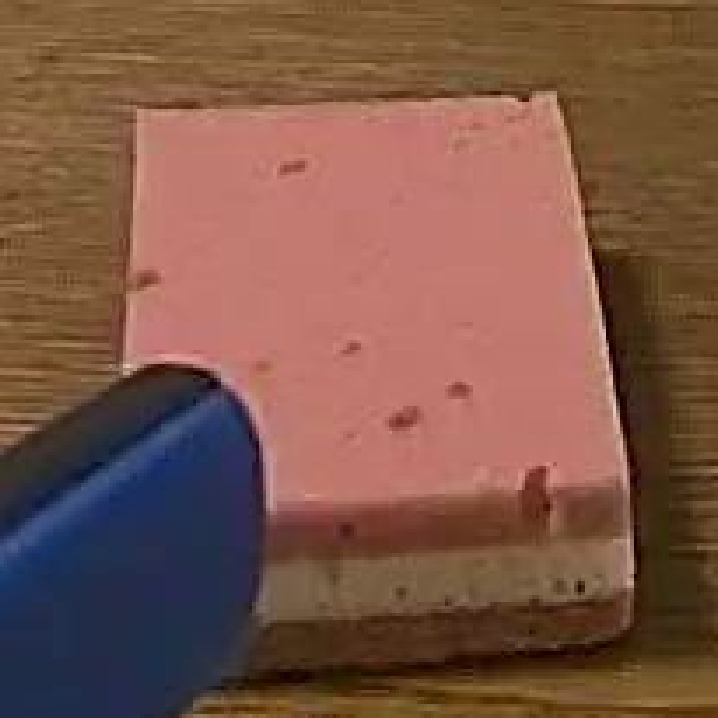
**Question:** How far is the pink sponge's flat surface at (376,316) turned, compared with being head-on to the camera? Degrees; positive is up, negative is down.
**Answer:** 53

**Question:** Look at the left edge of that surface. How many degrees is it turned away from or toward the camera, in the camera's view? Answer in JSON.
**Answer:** {"direction": "away", "degrees": 6}

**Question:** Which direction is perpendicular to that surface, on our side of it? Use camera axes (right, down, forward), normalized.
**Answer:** (-0.07, -0.78, -0.62)

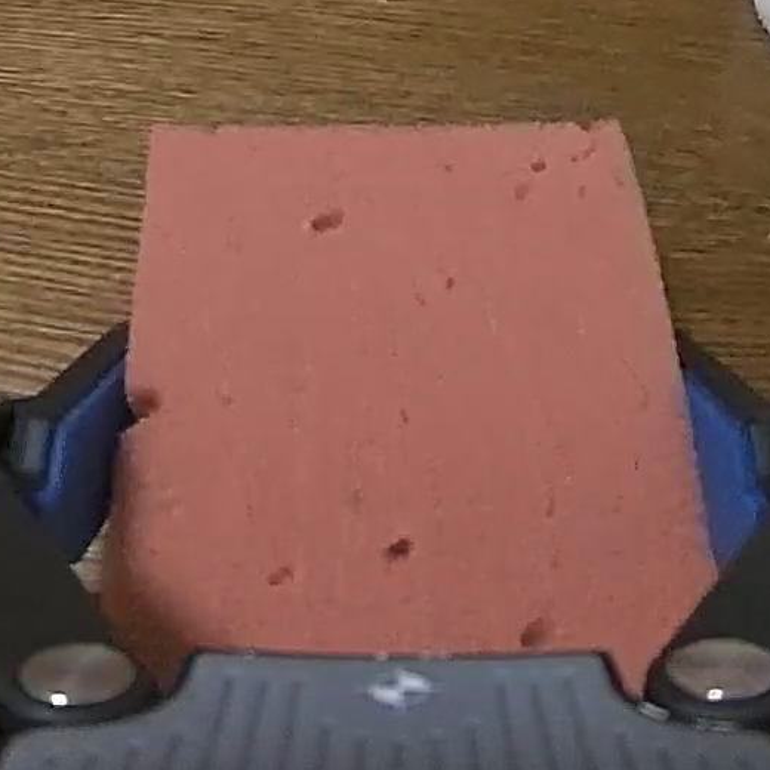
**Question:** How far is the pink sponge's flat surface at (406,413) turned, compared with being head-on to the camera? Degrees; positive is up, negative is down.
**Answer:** 28

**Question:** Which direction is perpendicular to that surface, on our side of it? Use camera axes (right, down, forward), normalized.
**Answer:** (0.02, -0.50, -0.87)

